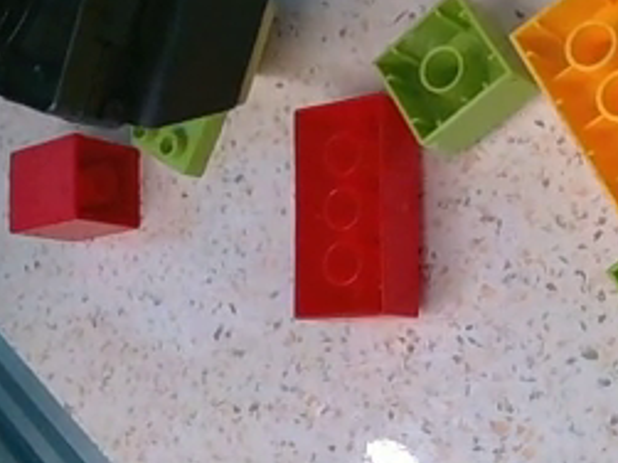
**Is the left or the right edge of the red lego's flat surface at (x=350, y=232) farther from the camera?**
left

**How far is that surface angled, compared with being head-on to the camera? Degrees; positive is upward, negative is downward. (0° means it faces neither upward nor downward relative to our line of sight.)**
8

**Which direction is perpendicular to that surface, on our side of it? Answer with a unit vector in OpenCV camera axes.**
x=-0.57, y=-0.12, z=-0.81

